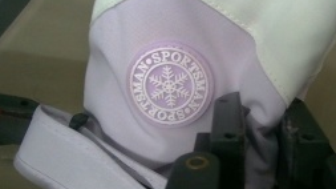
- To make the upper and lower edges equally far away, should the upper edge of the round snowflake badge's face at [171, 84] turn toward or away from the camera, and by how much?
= Turn it toward the camera by 4 degrees.
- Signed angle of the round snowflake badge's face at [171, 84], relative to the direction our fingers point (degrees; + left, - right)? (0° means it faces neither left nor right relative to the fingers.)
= 6
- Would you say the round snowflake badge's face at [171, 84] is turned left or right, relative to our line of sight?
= Left.
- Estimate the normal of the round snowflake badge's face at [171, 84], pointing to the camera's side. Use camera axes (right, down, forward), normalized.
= [-0.29, -0.04, -0.96]
